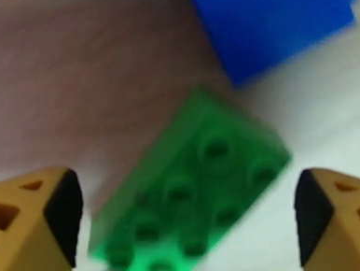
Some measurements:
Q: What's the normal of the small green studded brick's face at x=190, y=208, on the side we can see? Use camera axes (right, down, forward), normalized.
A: [0.08, 0.42, -0.91]
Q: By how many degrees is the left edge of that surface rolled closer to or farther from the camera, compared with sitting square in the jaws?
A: 5 degrees closer.
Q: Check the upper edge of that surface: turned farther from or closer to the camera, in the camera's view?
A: Closer.
